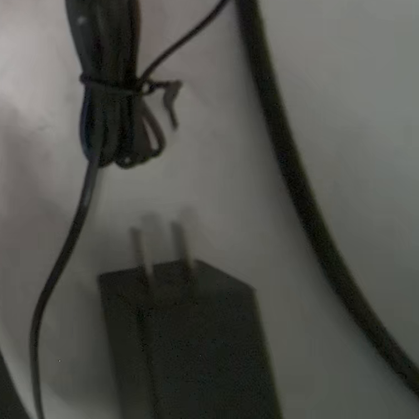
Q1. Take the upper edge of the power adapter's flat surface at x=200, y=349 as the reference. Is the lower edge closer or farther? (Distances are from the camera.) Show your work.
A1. Normal (right, down, forward): [0.54, 0.12, -0.83]
Result: Farther.

